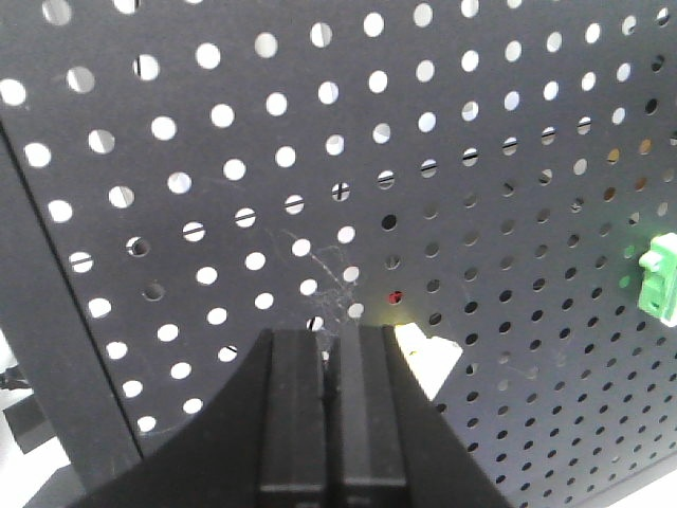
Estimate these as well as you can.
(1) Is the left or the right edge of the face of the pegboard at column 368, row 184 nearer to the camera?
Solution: Left.
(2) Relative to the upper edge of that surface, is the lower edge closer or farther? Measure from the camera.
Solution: Farther.
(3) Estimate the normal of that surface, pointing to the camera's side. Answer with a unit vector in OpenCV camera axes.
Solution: (0.34, 0.43, -0.84)
